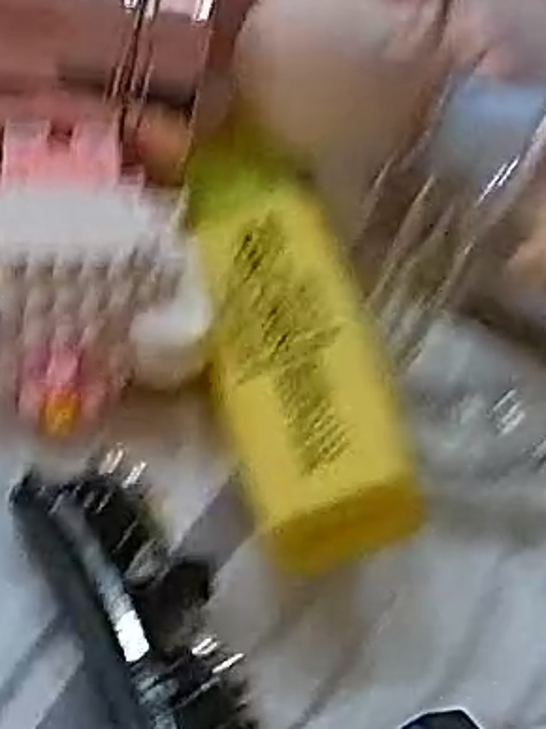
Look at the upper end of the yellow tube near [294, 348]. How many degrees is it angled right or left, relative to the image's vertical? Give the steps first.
Ends: upper [235, 131]; lower [342, 567]
Result: left by 14°
